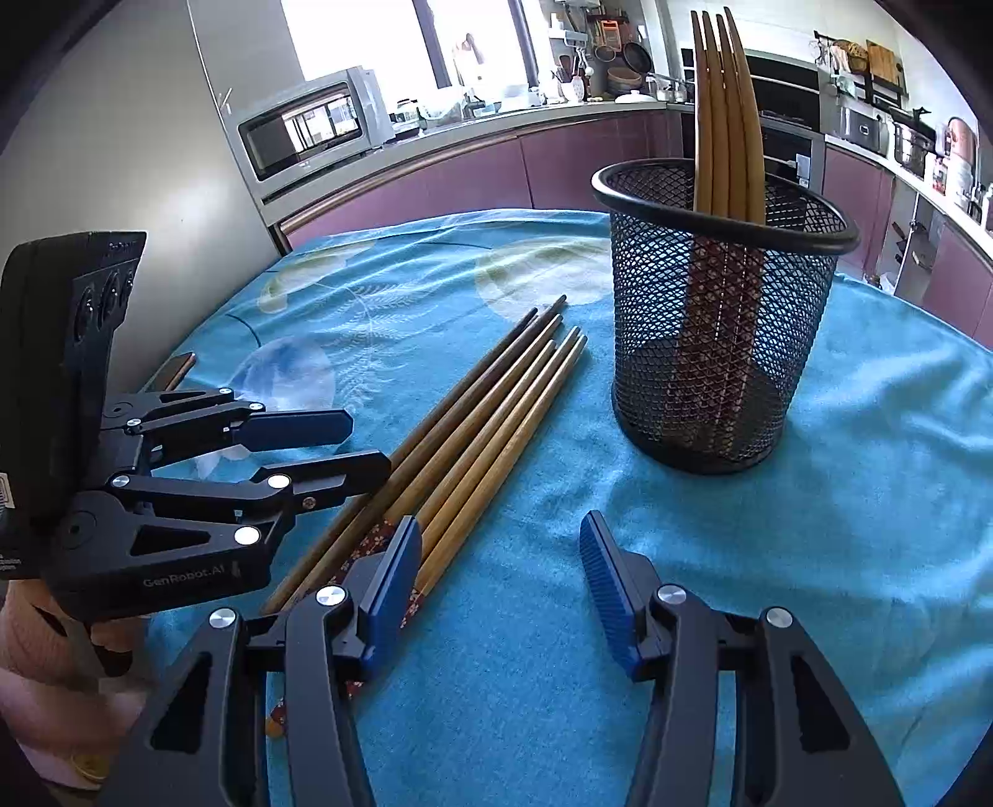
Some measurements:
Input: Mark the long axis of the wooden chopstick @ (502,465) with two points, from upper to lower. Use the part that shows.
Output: (586,337) and (417,592)
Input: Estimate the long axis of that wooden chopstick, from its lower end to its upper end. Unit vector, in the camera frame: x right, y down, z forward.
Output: (0.51, -0.68, 0.52)
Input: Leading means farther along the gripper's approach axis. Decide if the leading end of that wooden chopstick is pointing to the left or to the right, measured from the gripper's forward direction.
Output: To the right.
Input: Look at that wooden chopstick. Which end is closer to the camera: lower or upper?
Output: The lower end.
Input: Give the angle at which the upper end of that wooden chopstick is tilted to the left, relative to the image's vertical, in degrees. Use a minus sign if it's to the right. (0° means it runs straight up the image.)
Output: -34
